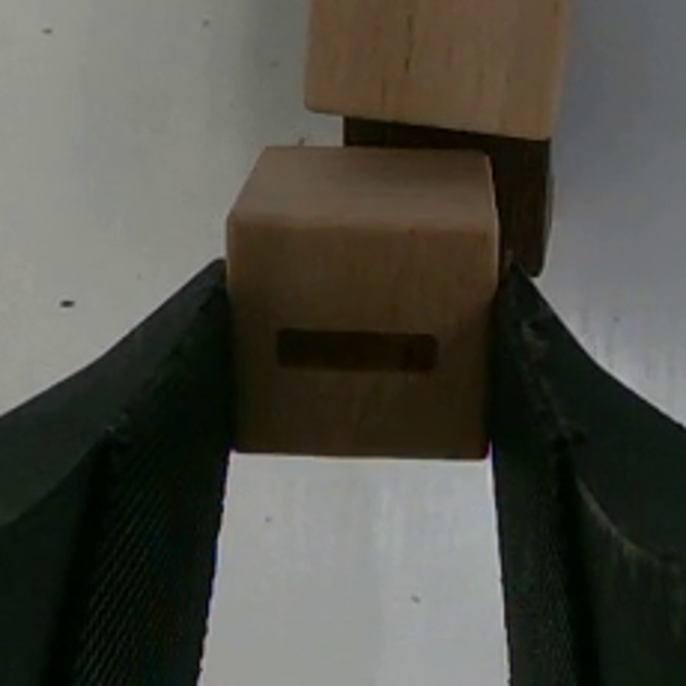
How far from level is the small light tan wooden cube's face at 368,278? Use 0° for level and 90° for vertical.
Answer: 4°
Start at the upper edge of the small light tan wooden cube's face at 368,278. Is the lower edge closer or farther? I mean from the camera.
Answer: farther
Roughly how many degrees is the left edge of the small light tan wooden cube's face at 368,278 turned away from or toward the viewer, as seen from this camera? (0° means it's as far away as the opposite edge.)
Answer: 8° away from the viewer
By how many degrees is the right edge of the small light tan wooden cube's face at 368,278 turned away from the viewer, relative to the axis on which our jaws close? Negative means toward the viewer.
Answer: -5
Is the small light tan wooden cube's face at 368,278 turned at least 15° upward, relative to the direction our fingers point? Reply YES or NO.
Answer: YES
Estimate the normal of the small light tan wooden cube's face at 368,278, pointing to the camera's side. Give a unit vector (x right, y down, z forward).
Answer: [-0.15, 0.37, -0.92]
